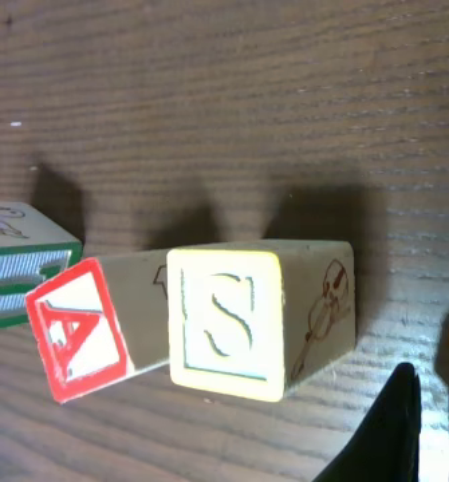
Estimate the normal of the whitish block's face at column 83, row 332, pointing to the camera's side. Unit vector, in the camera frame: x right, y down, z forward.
(-0.69, 0.06, -0.72)
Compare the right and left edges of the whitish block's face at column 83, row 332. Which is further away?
left
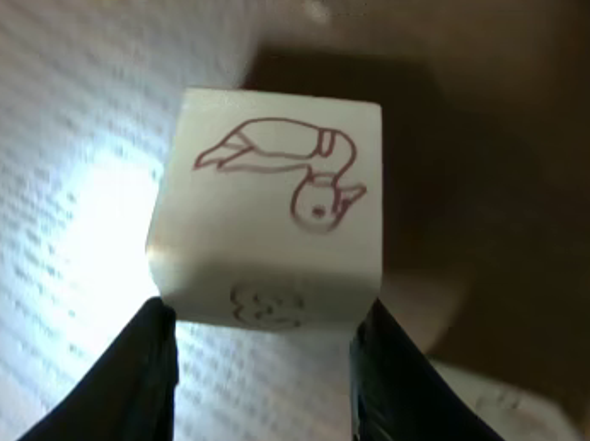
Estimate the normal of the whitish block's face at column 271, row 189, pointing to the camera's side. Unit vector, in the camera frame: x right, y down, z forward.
(0.02, -0.36, -0.93)
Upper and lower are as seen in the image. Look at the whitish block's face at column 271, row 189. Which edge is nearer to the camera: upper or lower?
lower
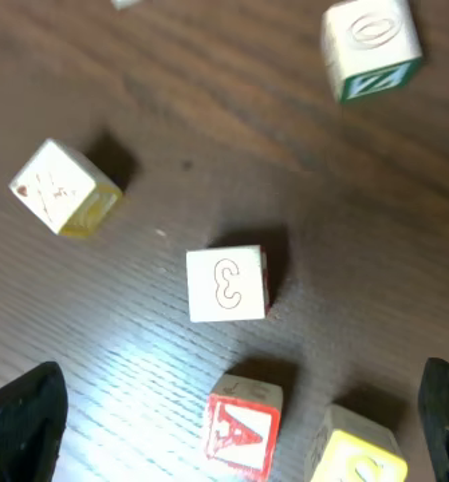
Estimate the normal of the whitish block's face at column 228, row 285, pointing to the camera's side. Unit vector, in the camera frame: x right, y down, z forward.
(-0.16, -0.04, -0.99)
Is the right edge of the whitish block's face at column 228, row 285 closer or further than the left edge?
closer
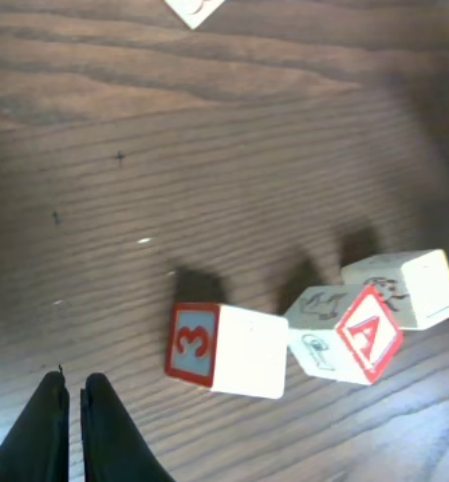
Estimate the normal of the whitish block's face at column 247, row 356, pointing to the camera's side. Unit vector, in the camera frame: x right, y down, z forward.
(0.63, -0.11, -0.77)
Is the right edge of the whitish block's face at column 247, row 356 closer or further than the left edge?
further
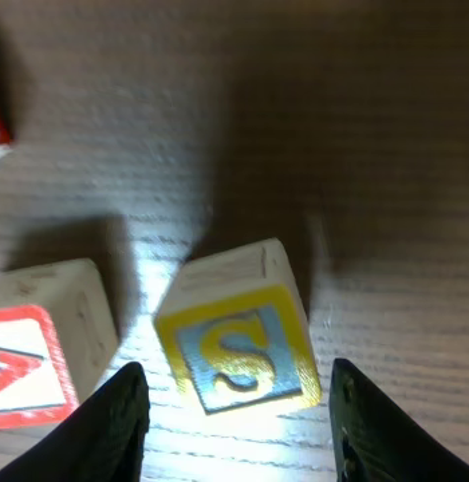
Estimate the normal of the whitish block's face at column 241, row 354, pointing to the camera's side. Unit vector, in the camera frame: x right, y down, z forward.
(-0.03, 0.20, -0.98)
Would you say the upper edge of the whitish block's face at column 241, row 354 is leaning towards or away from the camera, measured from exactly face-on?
towards
